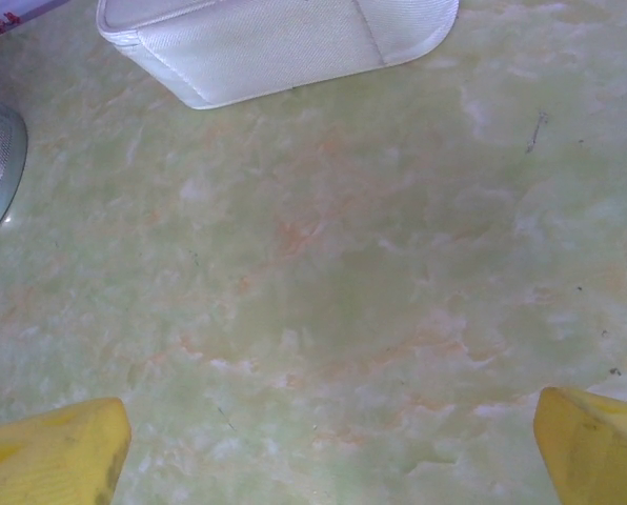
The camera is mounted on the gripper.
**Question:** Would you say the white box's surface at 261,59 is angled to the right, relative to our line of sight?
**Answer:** Nope.

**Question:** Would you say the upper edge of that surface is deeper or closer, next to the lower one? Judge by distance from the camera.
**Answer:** Closer.

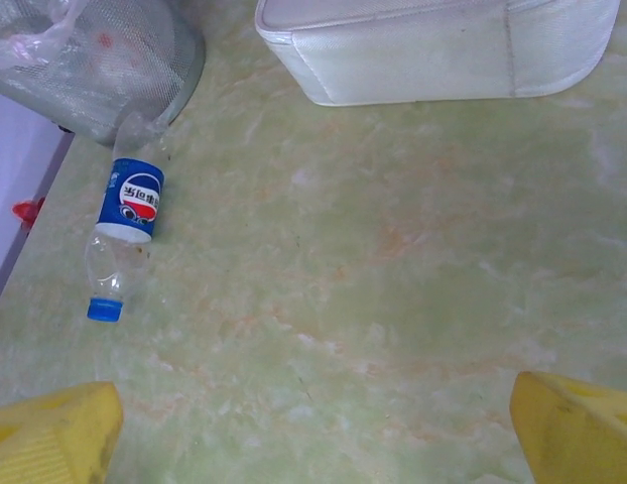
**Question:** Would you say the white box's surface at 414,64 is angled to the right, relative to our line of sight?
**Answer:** Nope.

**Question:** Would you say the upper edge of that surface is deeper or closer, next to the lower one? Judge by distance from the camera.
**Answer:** Closer.

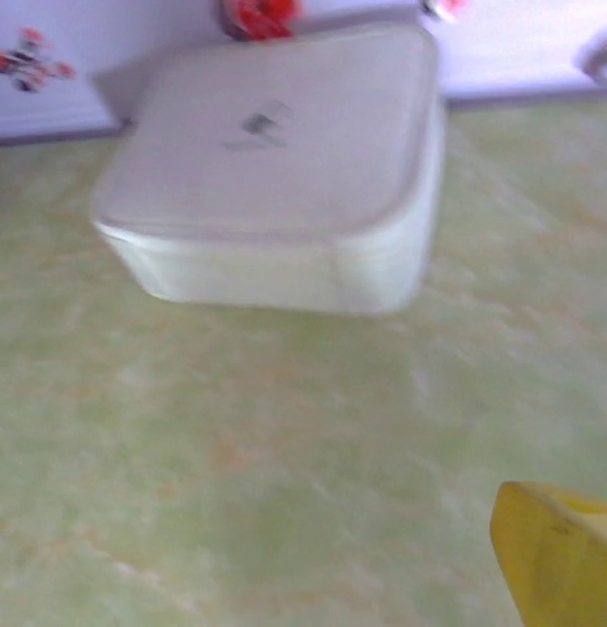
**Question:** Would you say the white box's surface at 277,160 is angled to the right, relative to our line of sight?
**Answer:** Nope.

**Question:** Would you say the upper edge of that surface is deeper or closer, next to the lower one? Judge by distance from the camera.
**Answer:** Deeper.

